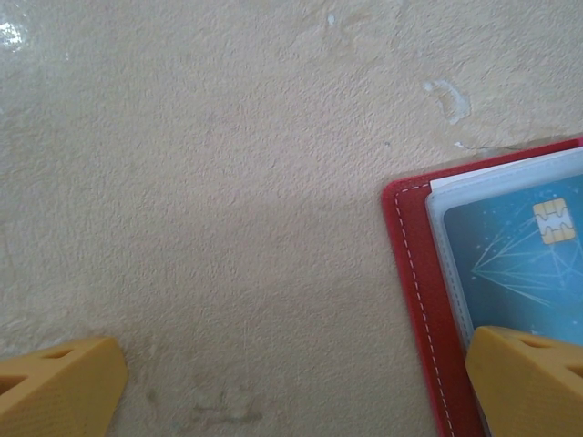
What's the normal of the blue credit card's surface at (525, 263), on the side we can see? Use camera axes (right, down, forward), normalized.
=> x=0.02, y=-0.02, z=-1.00
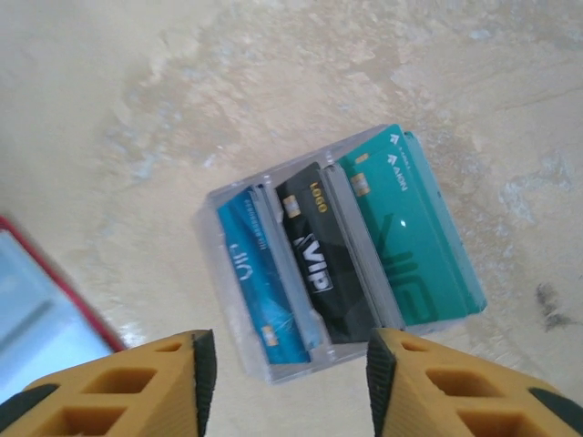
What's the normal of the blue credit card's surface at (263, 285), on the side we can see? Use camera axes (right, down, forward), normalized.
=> x=-0.68, y=0.16, z=-0.72
